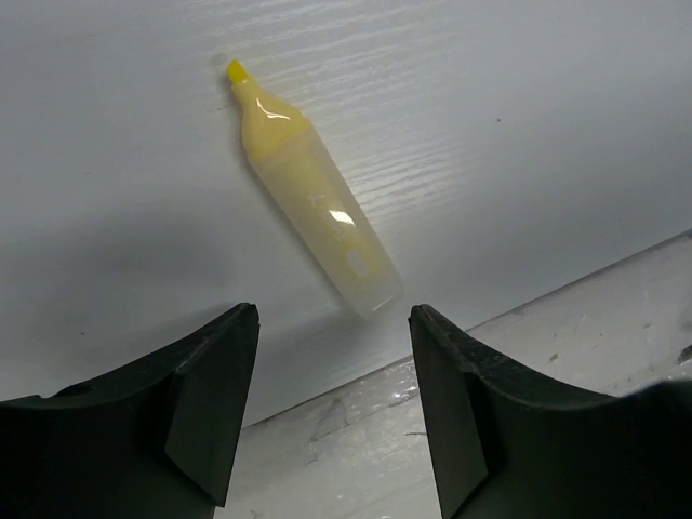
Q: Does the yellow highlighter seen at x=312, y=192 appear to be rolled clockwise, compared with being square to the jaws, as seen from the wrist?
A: no
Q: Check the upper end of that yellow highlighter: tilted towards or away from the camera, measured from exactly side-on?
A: towards the camera
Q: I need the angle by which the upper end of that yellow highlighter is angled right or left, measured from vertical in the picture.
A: left by 32°
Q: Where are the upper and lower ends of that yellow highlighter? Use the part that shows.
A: x=228, y=61 and x=386, y=309
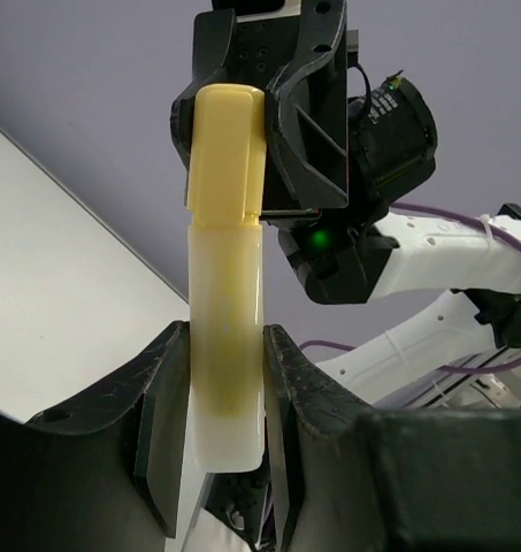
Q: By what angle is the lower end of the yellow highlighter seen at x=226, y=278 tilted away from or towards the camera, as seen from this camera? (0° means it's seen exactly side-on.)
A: away from the camera by 5°
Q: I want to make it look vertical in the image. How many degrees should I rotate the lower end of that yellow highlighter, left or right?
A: 0°
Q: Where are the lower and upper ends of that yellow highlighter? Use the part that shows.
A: x=225, y=472 and x=228, y=84
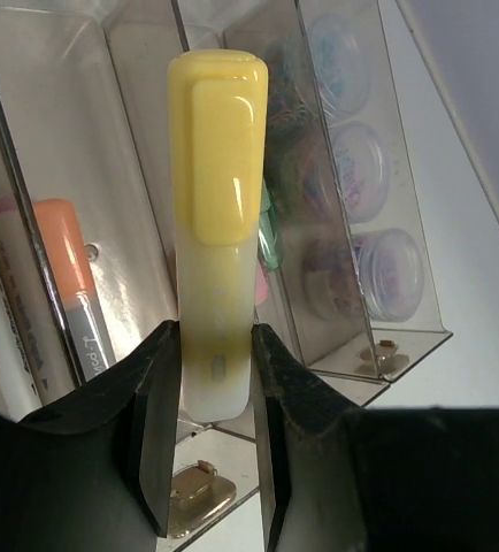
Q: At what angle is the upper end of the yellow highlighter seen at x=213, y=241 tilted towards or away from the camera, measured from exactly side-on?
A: towards the camera by 31°
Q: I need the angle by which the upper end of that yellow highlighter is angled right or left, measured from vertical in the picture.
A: left by 1°
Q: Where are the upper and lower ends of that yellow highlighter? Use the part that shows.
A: x=212, y=49 and x=215, y=421
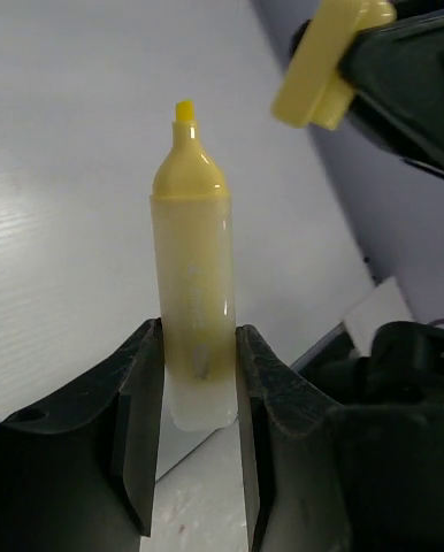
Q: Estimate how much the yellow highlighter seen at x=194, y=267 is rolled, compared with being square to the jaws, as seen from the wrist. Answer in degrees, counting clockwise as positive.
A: -3
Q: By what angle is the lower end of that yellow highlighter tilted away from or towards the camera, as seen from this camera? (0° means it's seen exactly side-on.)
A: away from the camera by 15°
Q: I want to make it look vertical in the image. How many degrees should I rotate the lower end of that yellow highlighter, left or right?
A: turn it left by 4°
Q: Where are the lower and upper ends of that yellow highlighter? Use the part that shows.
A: x=205, y=429 and x=182, y=100
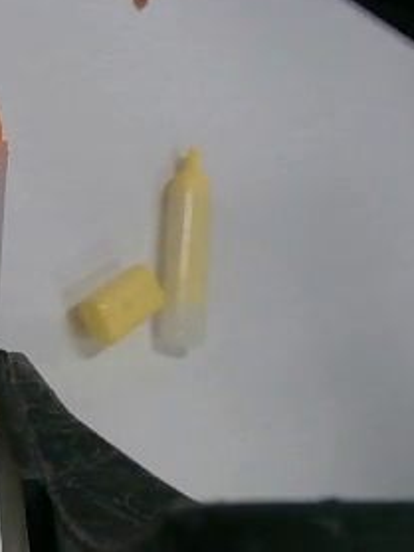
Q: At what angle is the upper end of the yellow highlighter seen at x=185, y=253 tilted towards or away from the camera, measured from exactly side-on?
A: away from the camera by 21°
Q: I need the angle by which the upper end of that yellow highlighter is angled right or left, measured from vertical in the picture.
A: right by 2°
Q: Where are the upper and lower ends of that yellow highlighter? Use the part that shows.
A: x=189, y=149 and x=180, y=355
